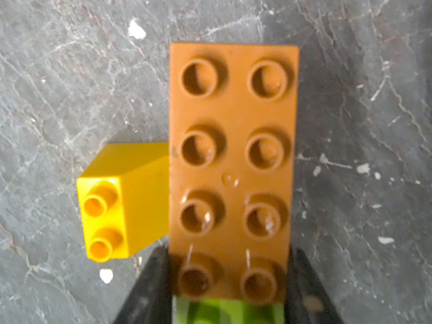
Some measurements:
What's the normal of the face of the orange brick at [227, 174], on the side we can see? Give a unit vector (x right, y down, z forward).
x=-0.09, y=0.31, z=-0.95

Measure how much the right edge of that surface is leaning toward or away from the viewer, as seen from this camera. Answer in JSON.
{"direction": "toward", "degrees": 3}

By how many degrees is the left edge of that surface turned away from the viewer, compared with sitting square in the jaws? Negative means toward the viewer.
2

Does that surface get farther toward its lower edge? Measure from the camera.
Yes.

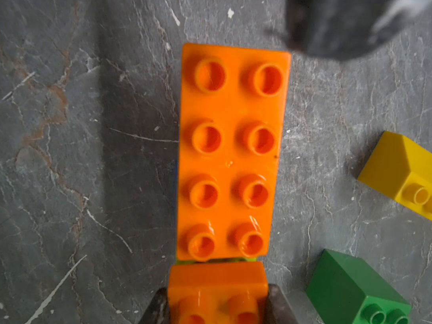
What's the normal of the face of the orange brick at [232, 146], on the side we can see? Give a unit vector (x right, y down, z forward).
x=0.09, y=0.26, z=-0.96

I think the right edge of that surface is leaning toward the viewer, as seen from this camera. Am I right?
No.

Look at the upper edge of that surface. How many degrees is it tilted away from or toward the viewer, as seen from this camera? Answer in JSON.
{"direction": "toward", "degrees": 12}

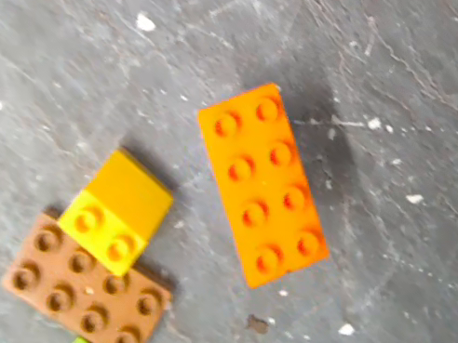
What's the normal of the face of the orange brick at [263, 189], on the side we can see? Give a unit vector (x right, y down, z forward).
x=0.01, y=0.16, z=-0.99

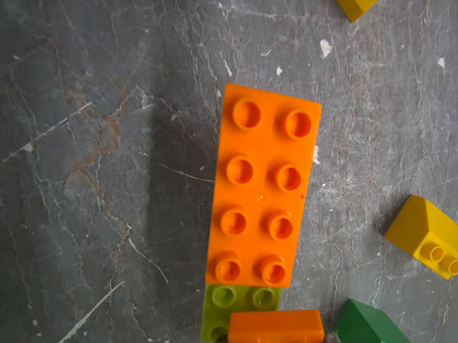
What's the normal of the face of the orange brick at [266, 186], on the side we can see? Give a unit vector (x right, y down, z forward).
x=-0.22, y=0.10, z=-0.97

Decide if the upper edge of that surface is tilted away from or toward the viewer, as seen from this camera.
Toward.

